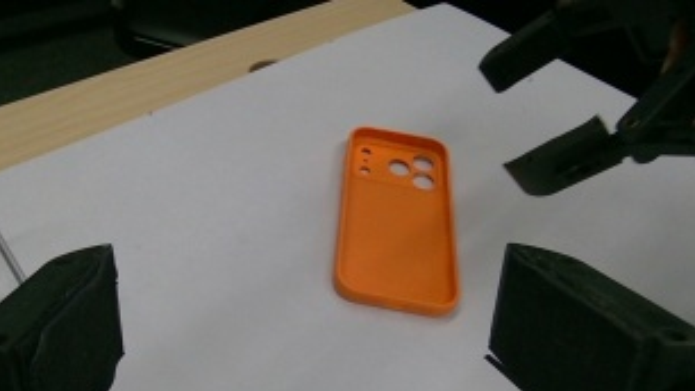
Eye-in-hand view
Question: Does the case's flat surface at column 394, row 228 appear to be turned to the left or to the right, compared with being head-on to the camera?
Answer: right

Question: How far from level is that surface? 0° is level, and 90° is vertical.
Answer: 1°

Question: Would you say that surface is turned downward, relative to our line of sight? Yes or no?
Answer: no

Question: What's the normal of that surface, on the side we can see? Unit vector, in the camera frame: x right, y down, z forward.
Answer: [0.22, -0.70, -0.68]

